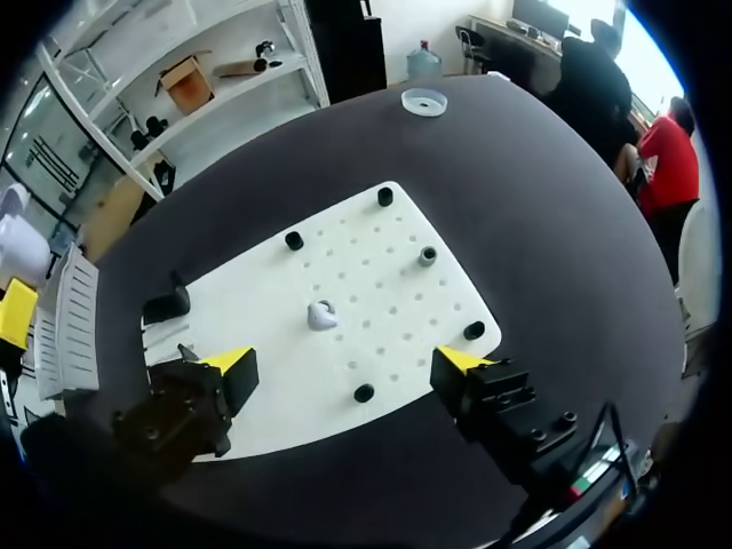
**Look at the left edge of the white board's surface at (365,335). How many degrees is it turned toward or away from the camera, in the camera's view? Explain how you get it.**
Normal (right, down, forward): x=-0.08, y=-0.36, z=-0.93
Result: 5° away from the camera

